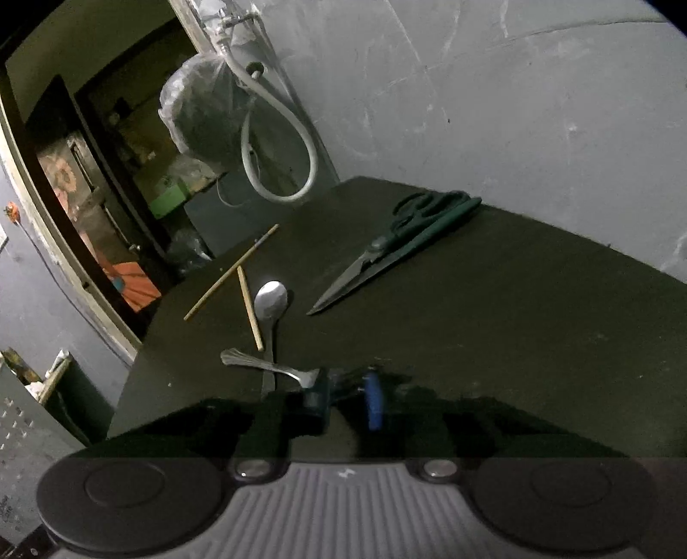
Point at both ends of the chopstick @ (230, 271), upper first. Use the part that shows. (278, 224) and (184, 320)
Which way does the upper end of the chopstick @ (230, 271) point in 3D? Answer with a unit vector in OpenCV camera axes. x=0.43, y=-0.63, z=0.65
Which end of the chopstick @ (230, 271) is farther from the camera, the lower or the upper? The upper end
